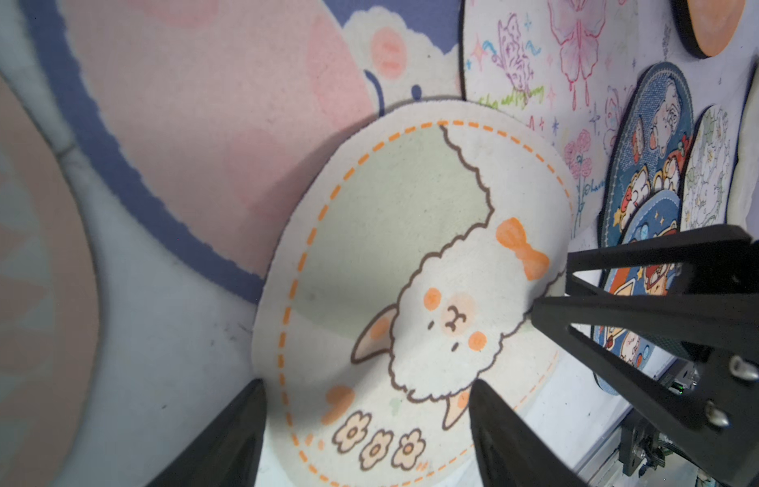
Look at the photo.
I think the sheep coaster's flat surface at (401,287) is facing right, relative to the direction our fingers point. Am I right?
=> Yes
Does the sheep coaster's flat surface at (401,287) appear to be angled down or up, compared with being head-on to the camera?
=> Down
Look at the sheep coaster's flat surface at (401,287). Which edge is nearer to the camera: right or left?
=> Left
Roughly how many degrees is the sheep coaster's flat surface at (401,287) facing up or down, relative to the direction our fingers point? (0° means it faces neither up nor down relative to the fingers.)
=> 15 deg up
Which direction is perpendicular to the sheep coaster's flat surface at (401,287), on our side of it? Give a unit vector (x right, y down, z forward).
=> [0.48, 0.18, -0.86]
